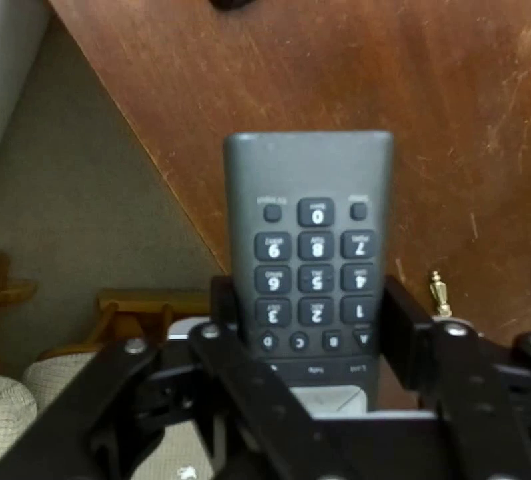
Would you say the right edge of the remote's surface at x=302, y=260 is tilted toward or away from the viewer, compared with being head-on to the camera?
Away from the viewer.

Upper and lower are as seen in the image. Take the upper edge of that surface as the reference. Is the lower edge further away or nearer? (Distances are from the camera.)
Further away.

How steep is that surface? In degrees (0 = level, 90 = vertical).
20 degrees.

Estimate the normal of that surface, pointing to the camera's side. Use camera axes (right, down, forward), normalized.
x=0.08, y=0.19, z=-0.98

